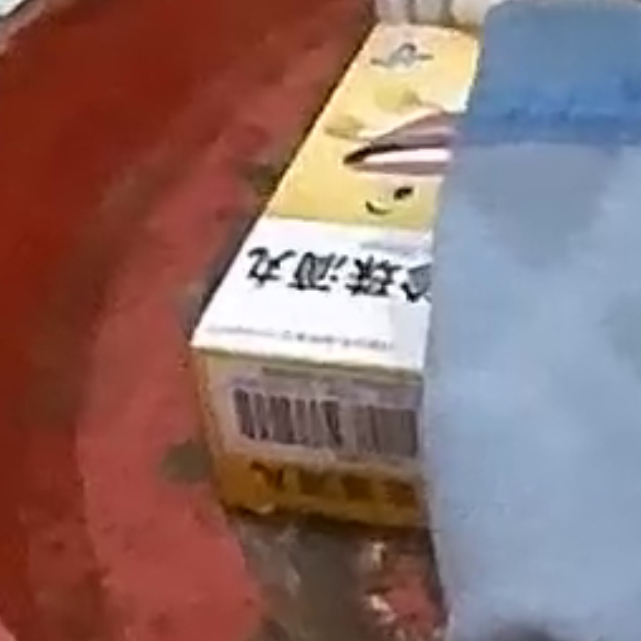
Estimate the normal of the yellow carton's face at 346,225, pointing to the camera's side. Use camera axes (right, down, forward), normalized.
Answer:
[-0.16, -0.76, -0.62]
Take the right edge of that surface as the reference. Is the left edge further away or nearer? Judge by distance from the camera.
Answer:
further away
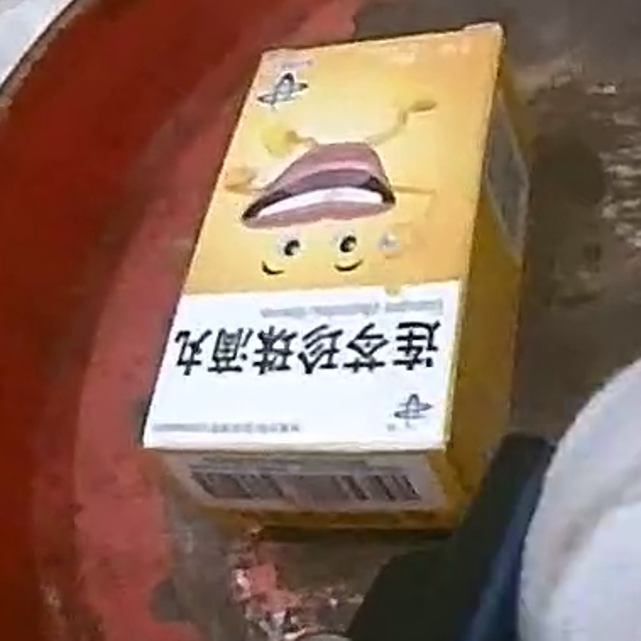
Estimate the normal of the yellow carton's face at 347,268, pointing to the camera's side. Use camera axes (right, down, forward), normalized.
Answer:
[-0.37, -0.54, -0.76]
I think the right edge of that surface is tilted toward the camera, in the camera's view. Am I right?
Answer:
yes
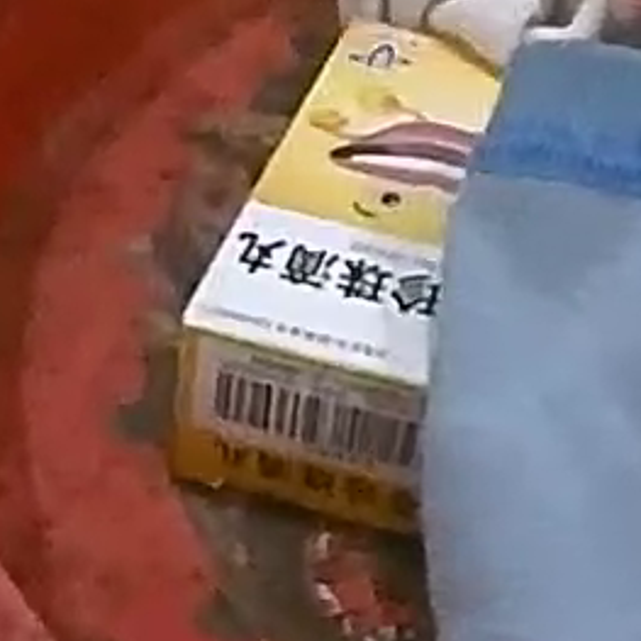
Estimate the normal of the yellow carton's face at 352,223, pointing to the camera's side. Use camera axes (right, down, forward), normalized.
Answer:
[0.06, -0.74, -0.67]
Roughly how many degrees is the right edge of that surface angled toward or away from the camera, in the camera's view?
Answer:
away from the camera by 7°
